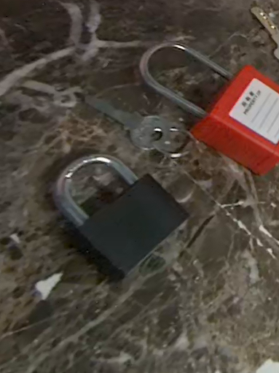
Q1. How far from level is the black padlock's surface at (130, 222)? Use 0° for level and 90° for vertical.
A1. 2 degrees

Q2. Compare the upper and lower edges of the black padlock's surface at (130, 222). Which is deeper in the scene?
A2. upper

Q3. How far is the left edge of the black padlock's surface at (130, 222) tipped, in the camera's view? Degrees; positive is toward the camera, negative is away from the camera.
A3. 22

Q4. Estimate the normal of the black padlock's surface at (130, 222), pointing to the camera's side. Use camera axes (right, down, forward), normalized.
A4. x=0.37, y=-0.34, z=-0.87

